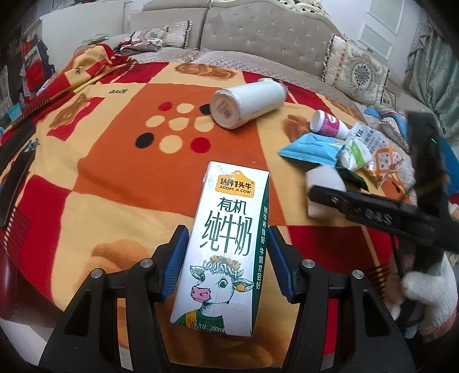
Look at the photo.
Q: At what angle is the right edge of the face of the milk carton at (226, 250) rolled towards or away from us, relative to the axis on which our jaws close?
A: 5° away
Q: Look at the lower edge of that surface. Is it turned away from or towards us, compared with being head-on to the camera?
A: towards
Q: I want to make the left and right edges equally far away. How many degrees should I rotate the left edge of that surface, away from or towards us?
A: turn it 5° away from us
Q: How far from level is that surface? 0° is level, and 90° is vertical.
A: 6°
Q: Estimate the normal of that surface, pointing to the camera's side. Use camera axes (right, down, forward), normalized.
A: x=0.11, y=-0.53, z=-0.84
